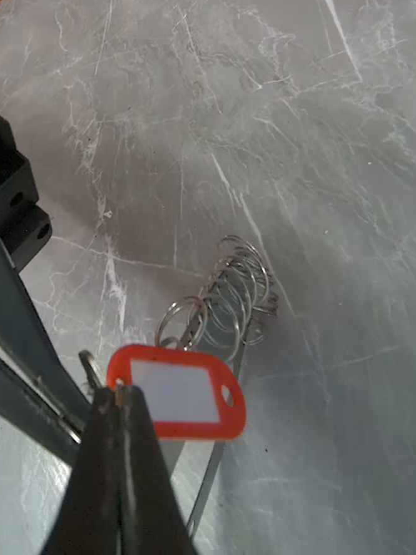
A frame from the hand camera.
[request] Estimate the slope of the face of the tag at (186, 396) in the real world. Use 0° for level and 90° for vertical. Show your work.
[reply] Normal (right, down, forward): (0.67, -0.25, -0.70)
Up: (-0.24, -0.34, -0.91)
Result: 56°
